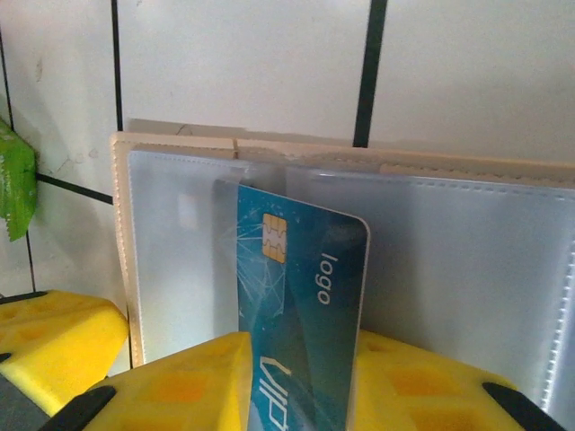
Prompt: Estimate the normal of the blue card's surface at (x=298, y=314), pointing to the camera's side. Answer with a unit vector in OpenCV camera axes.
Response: [-0.67, 0.13, -0.73]

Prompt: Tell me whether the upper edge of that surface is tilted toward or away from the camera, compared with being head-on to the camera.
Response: toward

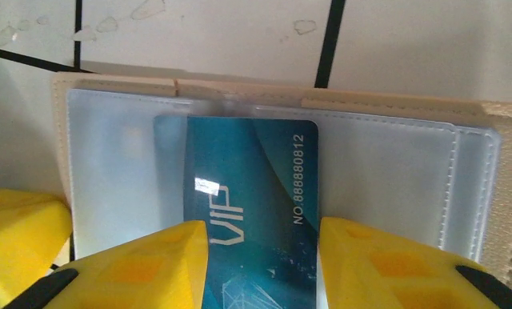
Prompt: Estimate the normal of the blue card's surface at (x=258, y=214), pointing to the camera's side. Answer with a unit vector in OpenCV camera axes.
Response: [-0.30, 0.25, -0.92]

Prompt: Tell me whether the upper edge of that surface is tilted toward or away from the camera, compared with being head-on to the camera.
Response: toward

